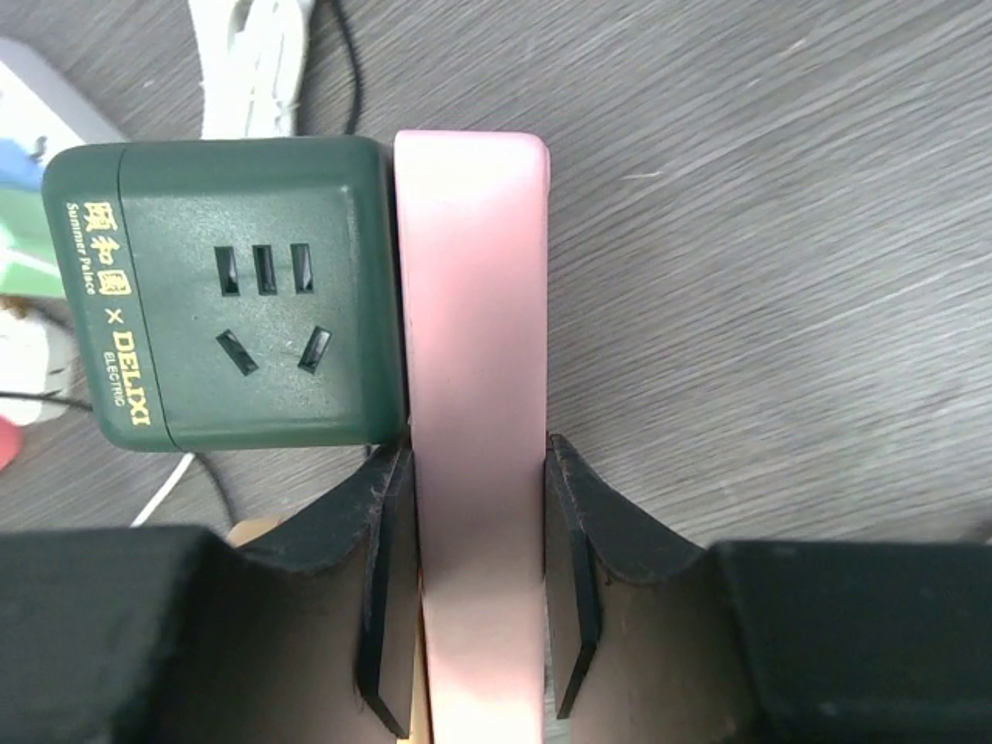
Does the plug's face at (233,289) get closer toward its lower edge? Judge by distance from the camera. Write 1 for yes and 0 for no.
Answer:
0
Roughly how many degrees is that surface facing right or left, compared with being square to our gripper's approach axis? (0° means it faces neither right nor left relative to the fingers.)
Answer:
4 degrees right.
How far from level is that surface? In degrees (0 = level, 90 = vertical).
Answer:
25 degrees.
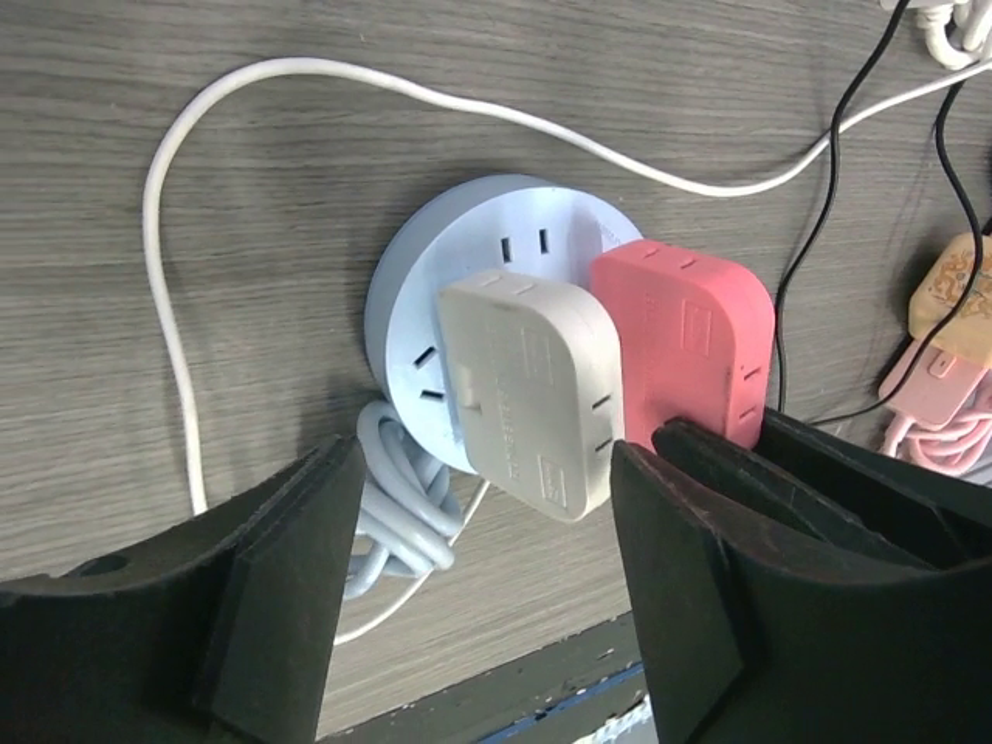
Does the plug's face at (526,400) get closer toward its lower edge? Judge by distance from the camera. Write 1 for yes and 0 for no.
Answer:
0
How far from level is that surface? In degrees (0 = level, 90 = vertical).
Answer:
77 degrees.
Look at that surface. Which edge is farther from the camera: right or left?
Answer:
The left edge.
